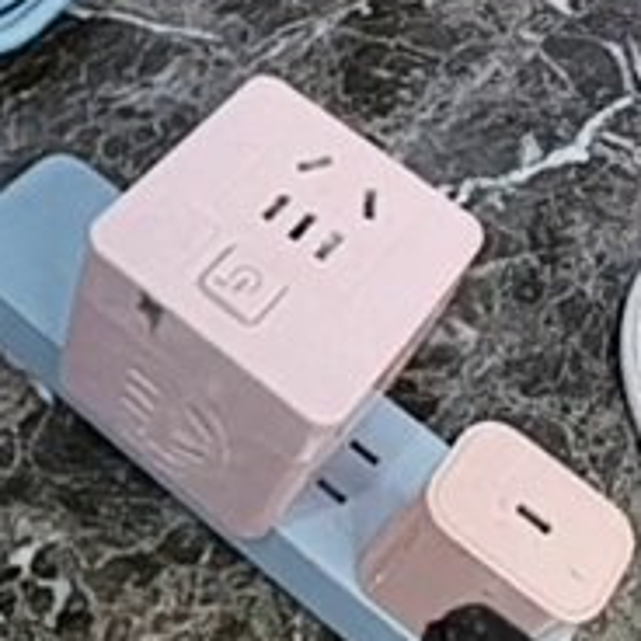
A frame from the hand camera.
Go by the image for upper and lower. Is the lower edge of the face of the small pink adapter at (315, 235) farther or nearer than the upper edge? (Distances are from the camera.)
Nearer
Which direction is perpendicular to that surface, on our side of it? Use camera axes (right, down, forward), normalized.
x=0.27, y=-0.49, z=-0.83
